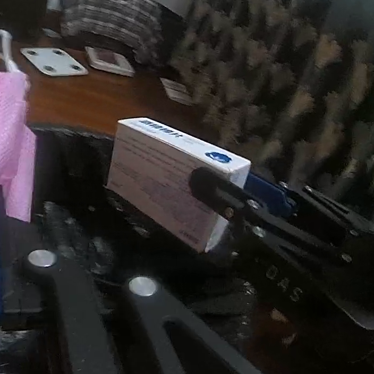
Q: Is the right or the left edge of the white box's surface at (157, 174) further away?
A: Left.
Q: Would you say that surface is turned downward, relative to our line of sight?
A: Yes.
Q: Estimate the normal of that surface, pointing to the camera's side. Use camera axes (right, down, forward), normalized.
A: x=-0.59, y=0.31, z=-0.74
